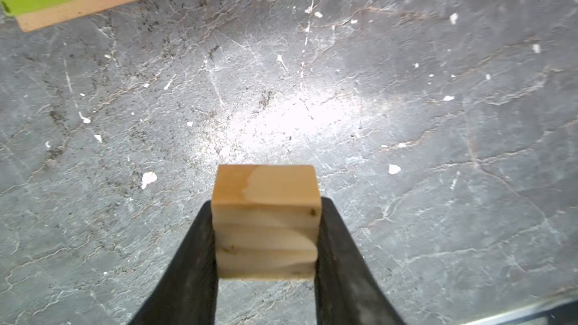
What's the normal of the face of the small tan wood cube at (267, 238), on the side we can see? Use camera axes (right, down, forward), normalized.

[0.03, 0.55, -0.84]

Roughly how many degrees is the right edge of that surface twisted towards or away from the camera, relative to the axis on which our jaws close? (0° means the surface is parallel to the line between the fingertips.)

3° towards

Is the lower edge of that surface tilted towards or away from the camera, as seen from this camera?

away

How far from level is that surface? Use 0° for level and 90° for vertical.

6°

